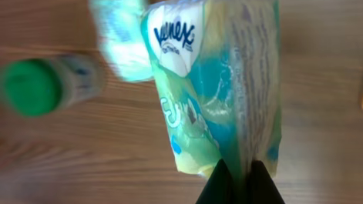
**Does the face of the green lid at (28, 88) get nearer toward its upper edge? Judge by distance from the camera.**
yes

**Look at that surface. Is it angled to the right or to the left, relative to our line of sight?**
left

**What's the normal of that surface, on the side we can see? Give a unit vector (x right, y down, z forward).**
[-0.38, 0.25, -0.89]

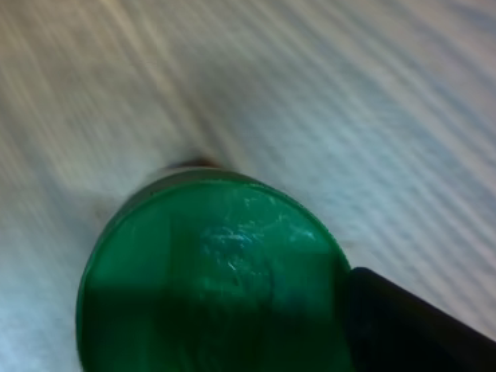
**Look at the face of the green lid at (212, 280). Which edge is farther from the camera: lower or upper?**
lower

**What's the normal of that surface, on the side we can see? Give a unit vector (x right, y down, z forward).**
[0.18, 0.08, -0.98]

